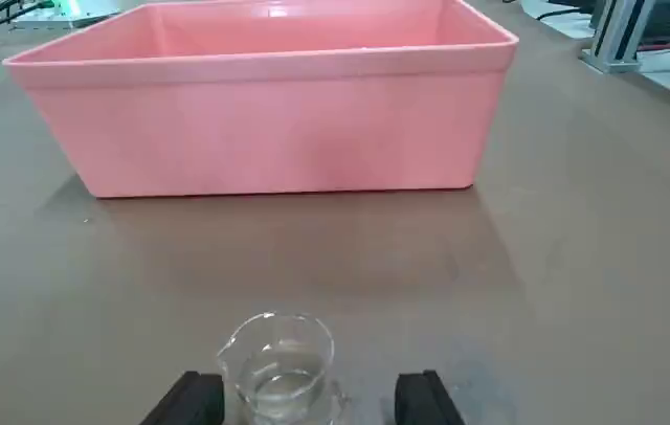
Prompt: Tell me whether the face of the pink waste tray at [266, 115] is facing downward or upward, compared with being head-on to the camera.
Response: down

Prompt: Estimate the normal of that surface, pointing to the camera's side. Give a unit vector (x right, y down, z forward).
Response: x=-0.02, y=0.63, z=-0.77

